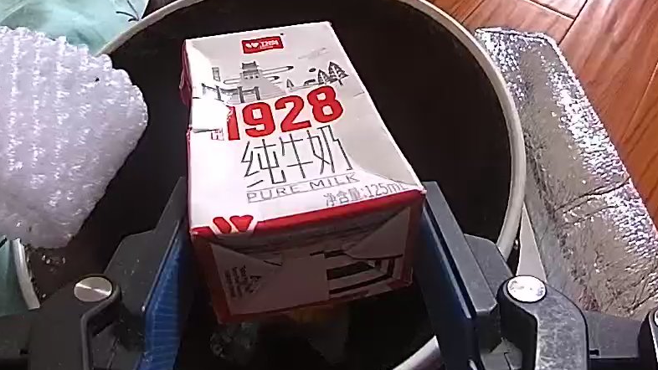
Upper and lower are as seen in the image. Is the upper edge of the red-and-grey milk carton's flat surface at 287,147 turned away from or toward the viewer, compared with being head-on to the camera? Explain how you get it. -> Normal (right, down, forward): [-0.05, -0.70, -0.71]
Result: away
